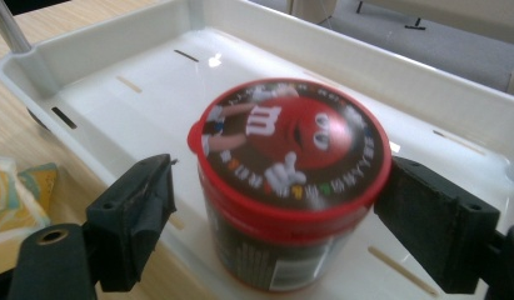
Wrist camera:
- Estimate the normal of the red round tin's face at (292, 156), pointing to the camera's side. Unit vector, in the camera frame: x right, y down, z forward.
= [0.09, -0.62, -0.78]
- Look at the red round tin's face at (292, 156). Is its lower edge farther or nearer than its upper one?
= nearer
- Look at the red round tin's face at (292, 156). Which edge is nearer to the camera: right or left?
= left
